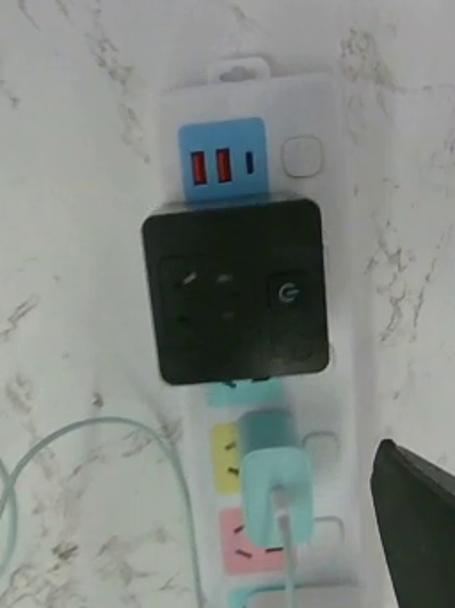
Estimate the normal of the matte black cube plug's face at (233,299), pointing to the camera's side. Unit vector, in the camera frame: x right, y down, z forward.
(0.01, 0.21, -0.98)
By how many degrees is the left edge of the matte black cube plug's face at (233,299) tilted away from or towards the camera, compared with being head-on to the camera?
Towards by 1 degree.
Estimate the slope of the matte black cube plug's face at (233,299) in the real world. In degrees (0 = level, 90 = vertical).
2 degrees.
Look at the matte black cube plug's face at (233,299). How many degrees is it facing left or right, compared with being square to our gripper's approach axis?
Left by 4 degrees.
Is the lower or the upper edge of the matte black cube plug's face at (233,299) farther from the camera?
Lower.
